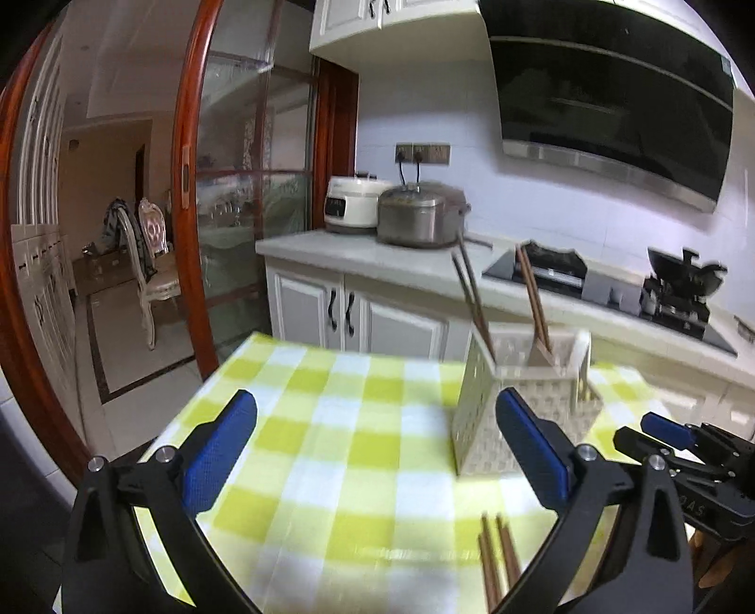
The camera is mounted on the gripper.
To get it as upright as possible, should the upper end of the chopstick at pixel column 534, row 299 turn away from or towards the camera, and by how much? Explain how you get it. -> Ends: upper column 519, row 244; lower column 546, row 354
Axis, lower to upper (right, down, forward): x=-0.23, y=-0.97, z=0.10
Up: x=0.04, y=-0.92, z=-0.38
Result: Turn it towards the camera by 16 degrees.
